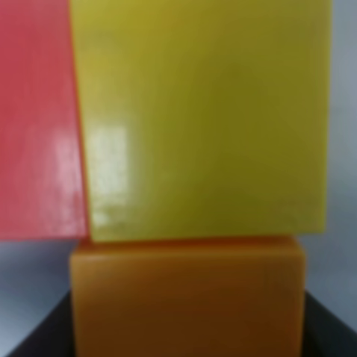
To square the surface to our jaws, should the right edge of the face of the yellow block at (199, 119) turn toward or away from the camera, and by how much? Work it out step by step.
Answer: Normal (right, down, forward): x=-0.02, y=0.16, z=-0.99
Line between the fingertips: x=1.00, y=-0.01, z=0.04
Result: Turn it 4° away from the camera
